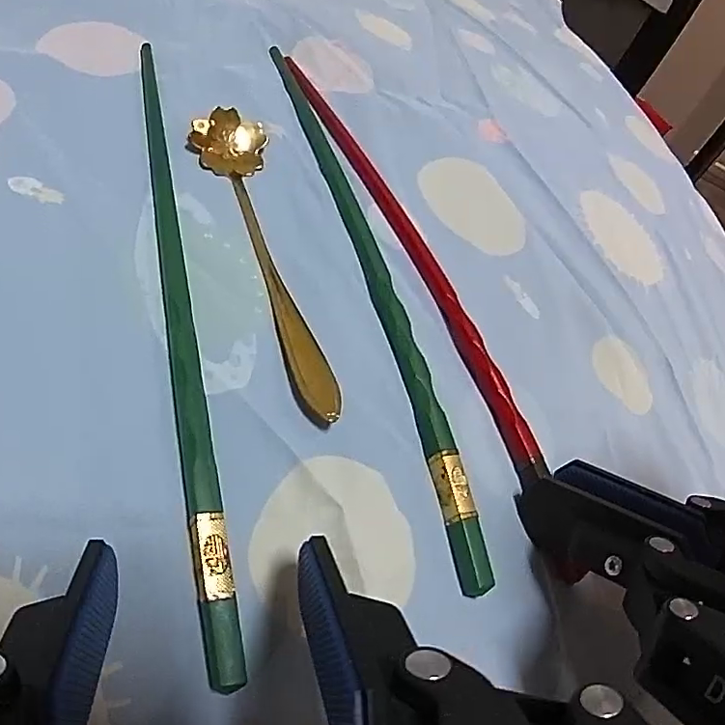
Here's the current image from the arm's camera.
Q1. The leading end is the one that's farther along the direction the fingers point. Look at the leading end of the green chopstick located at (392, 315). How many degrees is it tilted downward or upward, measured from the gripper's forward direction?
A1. Upward by 48°

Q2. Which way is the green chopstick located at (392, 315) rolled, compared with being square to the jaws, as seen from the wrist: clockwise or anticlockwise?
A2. Anticlockwise

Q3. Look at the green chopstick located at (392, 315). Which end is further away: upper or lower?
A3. The upper end

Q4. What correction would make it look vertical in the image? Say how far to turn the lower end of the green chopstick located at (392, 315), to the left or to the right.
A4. Turn it to the left by 21°

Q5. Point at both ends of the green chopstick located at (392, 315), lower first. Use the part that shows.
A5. (481, 595) and (271, 47)

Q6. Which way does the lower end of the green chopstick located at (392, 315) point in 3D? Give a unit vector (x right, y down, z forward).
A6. (0.28, 0.85, -0.44)

